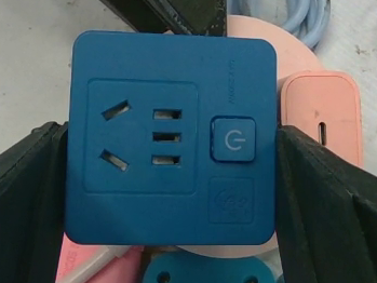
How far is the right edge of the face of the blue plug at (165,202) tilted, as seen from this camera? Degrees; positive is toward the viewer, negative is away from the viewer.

-5

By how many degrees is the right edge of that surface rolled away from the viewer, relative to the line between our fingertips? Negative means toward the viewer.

6

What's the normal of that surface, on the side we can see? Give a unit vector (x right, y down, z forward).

[0.13, -0.01, -0.99]

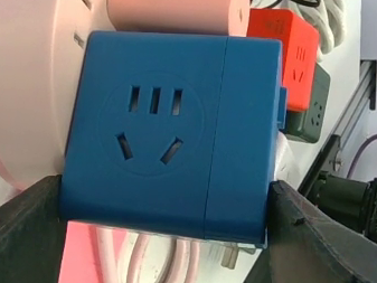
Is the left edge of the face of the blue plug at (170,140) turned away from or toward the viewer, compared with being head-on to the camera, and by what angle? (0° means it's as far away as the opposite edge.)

9 degrees away

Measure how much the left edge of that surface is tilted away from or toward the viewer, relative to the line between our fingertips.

7 degrees away

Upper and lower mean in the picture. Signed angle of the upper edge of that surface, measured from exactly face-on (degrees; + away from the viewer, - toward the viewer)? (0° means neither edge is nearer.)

9

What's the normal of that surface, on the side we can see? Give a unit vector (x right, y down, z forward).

[-0.11, -0.15, -0.98]

